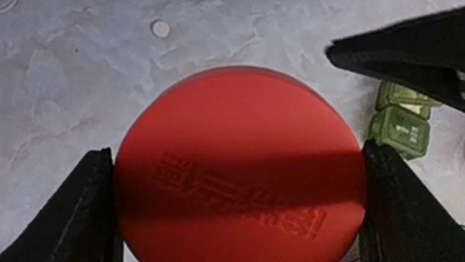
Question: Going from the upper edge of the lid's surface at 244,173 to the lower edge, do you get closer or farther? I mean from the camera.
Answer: Farther.

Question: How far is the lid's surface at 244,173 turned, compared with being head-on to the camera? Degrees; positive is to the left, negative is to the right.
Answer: -1

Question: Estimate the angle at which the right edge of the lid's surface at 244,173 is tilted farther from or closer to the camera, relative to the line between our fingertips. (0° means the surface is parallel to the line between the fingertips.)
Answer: Farther by 1 degree.

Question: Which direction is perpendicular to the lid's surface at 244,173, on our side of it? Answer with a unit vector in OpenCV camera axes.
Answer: (0.00, 0.15, -0.99)

